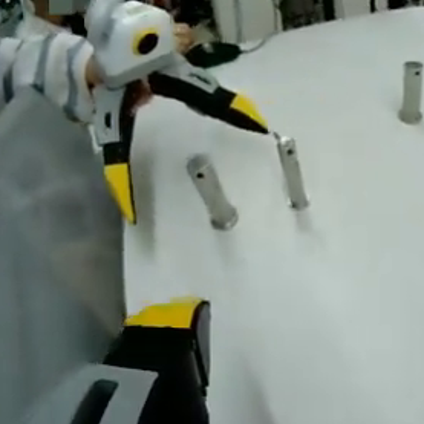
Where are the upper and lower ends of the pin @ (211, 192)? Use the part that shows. (195, 155) and (229, 229)
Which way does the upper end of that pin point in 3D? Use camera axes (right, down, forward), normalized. x=-0.34, y=-0.63, z=-0.70
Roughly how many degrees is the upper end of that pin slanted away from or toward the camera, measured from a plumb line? Toward the camera by 1°
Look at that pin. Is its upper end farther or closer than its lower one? Closer
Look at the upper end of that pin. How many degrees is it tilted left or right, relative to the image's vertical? Left by 25°
